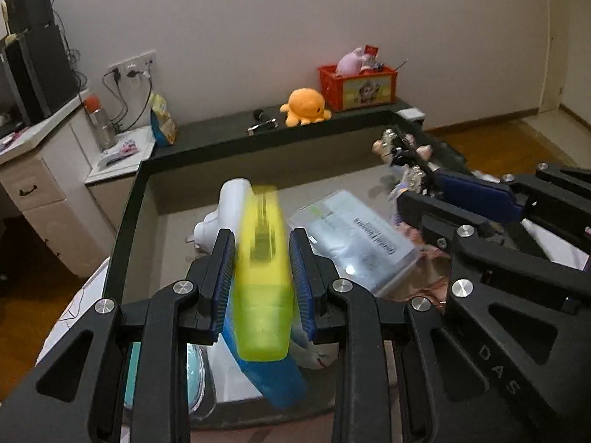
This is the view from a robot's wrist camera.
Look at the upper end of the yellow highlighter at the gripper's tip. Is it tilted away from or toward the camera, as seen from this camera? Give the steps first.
Ends: upper <263, 187>; lower <262, 361>
Axis, lower to upper (right, down, forward): [-0.08, -0.80, 0.59]
Result: Away
